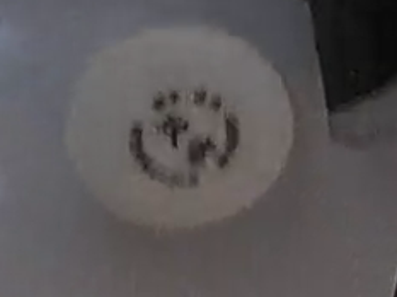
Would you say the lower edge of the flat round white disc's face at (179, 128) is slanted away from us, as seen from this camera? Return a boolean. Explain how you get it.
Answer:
Normal (right, down, forward): x=-0.03, y=0.19, z=-0.98
Result: True
